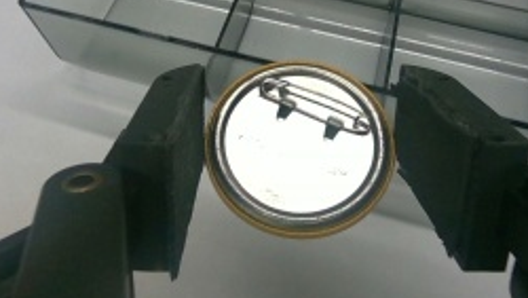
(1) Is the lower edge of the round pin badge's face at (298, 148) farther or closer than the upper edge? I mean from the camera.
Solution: closer
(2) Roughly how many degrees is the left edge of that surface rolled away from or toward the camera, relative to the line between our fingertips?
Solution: 4° away
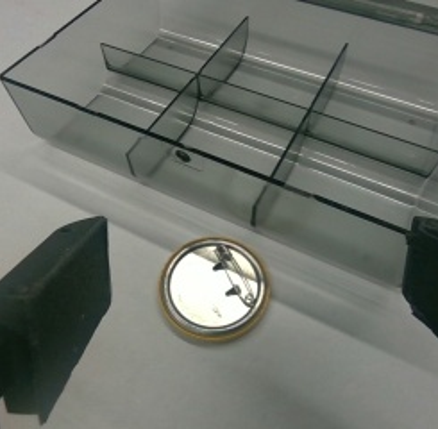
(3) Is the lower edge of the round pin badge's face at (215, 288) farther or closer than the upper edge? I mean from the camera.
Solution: closer
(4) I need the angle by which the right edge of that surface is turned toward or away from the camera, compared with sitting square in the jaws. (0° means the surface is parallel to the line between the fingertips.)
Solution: 1° toward
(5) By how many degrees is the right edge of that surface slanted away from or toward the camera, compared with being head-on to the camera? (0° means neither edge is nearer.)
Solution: 1° toward
